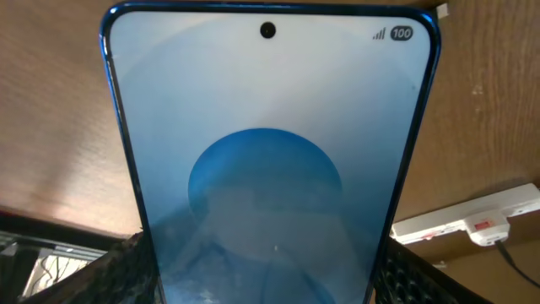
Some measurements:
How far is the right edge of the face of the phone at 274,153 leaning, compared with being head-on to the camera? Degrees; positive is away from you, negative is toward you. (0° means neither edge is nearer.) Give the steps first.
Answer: Normal (right, down, forward): [-0.03, 0.40, -0.92]
Result: -1
